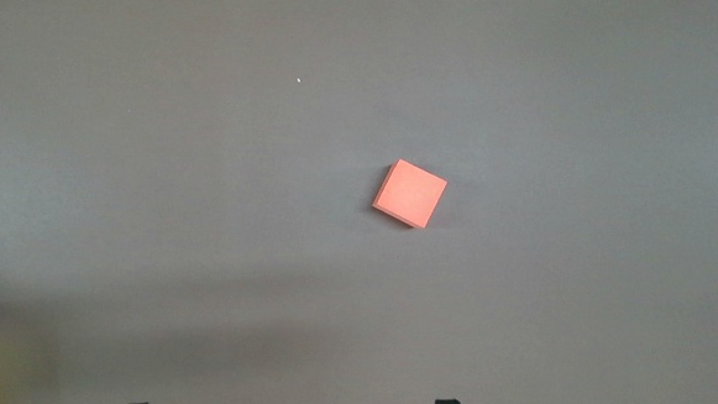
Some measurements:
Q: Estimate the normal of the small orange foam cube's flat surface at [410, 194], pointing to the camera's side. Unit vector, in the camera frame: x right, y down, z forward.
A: x=0.00, y=0.00, z=-1.00
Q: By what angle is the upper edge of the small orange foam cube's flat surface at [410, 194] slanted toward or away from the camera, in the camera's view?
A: Away by 1°
